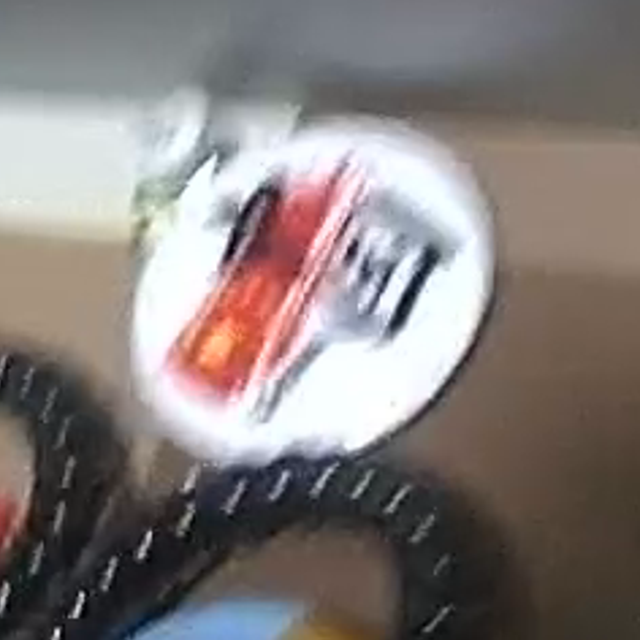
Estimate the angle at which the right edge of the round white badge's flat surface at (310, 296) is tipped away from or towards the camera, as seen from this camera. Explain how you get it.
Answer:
Normal (right, down, forward): [-0.36, -0.46, -0.81]
Result: 25 degrees towards
